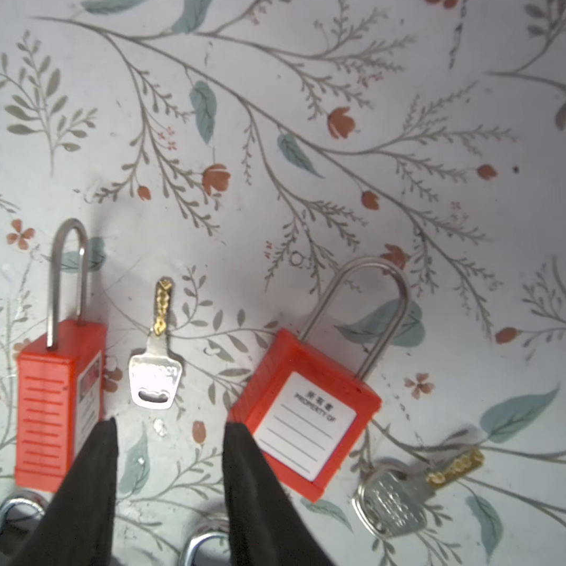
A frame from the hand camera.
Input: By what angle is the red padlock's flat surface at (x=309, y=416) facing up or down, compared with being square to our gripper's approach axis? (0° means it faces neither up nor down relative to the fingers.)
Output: 23° up
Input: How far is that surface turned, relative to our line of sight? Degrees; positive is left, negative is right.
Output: -14
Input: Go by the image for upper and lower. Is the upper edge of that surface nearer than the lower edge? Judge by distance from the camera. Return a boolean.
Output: True
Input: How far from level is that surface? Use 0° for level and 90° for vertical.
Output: 2°
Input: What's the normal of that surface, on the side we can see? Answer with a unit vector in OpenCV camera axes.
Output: x=0.18, y=0.17, z=-0.97
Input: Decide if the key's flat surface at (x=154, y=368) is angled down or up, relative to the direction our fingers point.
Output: Up
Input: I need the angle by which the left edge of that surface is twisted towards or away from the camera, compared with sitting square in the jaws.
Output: 6° away from the camera
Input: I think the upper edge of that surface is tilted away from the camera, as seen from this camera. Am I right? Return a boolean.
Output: False
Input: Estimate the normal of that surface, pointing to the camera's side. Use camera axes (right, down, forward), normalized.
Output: x=0.21, y=0.20, z=-0.96
